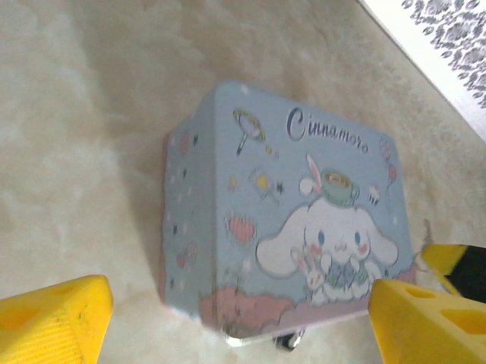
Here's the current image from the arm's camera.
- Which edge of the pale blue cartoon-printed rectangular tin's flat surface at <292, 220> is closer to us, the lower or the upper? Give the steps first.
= Normal (right, down, forward): (0.57, -0.21, -0.79)
Result: Lower
